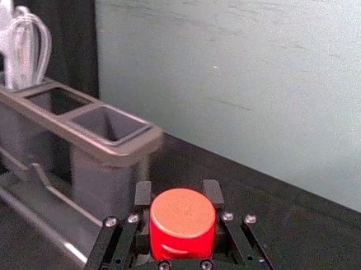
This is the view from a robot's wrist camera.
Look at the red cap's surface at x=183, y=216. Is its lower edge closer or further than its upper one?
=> Closer
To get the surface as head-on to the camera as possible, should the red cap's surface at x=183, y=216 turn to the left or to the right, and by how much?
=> Turn it 1 degree to the left
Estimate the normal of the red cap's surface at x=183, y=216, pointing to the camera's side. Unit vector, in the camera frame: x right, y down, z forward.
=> [0.00, -0.88, -0.48]
